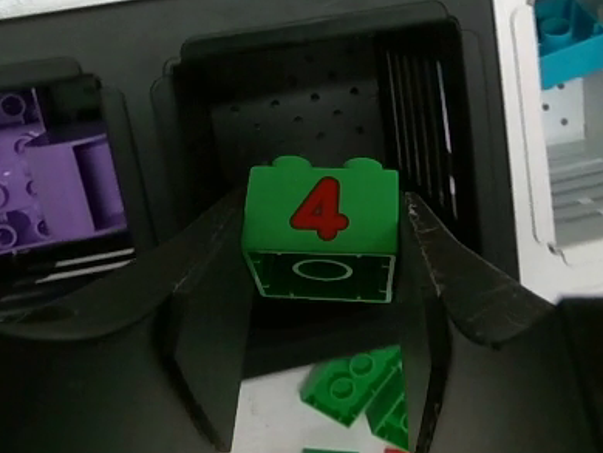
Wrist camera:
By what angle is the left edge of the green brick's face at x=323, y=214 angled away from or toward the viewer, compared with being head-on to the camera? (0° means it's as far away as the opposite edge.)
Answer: away by 8 degrees
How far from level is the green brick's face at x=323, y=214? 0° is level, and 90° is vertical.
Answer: 41 degrees
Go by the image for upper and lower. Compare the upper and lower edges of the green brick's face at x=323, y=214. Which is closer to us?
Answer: lower
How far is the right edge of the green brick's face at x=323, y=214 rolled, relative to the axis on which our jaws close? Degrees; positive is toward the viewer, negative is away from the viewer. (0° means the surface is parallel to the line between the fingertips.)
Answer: 5
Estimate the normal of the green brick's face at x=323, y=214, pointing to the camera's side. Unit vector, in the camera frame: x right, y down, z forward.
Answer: [-0.16, -0.32, -0.93]
